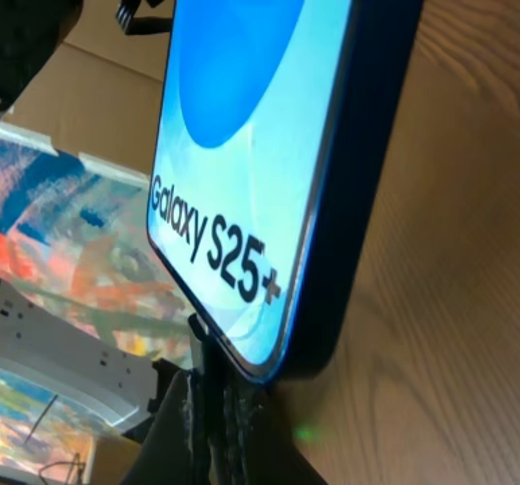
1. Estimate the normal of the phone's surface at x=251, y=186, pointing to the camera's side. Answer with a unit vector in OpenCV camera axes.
x=-0.88, y=-0.09, z=-0.46
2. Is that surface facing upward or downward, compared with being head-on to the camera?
up
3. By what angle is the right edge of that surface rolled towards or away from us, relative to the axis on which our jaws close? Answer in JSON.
{"direction": "towards", "degrees": 69}
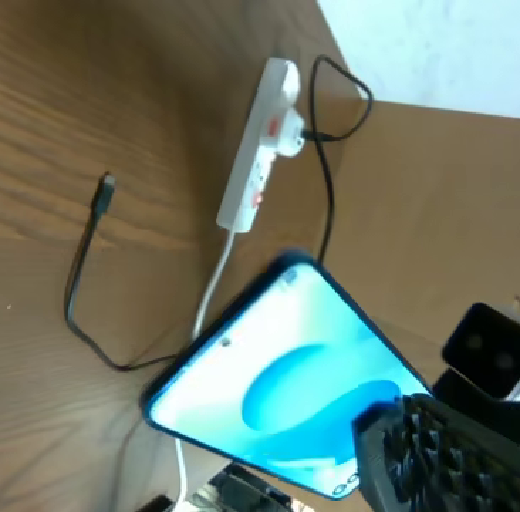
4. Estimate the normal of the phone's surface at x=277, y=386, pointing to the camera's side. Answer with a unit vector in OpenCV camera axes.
x=0.49, y=0.51, z=-0.71
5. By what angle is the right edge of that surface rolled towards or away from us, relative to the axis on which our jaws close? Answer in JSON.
{"direction": "away", "degrees": 21}
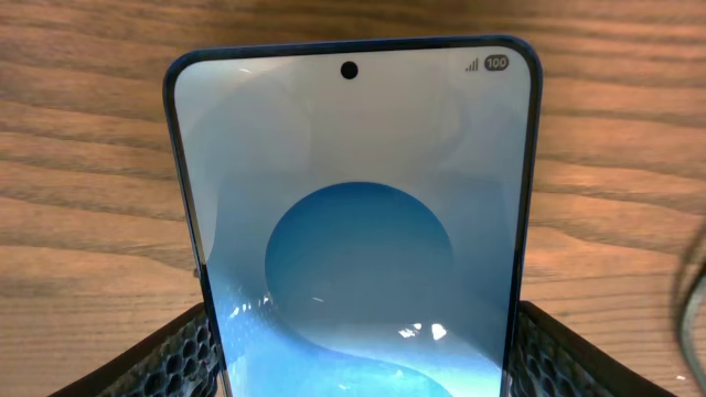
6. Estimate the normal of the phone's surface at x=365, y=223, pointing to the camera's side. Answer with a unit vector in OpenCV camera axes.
x=-0.04, y=0.31, z=-0.95
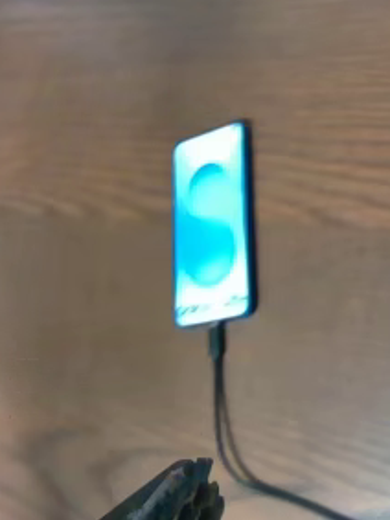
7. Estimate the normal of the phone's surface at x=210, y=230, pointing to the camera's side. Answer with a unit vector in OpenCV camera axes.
x=-0.70, y=-0.17, z=-0.70
